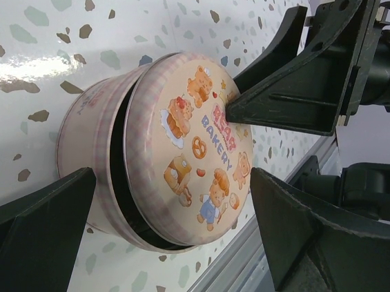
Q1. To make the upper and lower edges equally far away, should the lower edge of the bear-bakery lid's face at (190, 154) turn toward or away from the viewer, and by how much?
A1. Turn it away from the viewer by 4 degrees.

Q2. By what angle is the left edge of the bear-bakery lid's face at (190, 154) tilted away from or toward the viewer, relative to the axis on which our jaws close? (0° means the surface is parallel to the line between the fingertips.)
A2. Toward by 51 degrees.

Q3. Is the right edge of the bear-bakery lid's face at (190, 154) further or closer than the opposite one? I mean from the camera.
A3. Further.

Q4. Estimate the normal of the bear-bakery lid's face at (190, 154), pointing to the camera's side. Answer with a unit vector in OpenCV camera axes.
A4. (0.80, -0.07, -0.59)

